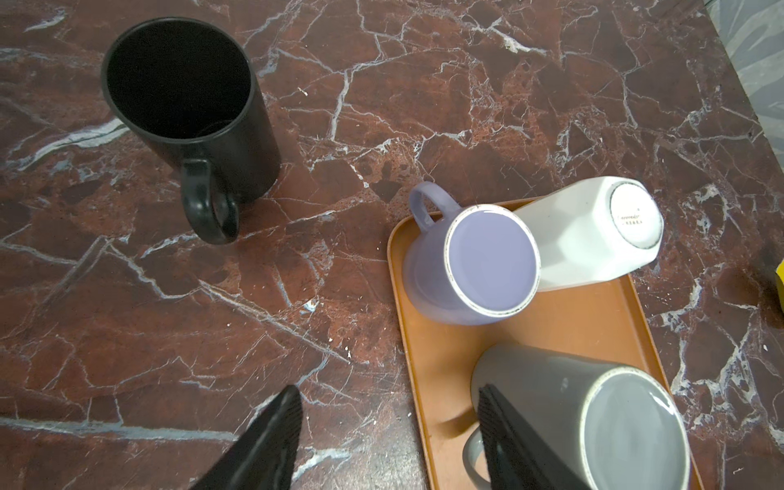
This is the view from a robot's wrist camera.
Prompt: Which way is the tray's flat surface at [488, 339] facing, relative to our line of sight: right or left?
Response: Right.

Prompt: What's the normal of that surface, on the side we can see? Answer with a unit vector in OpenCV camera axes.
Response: (0.22, -0.22, -0.95)

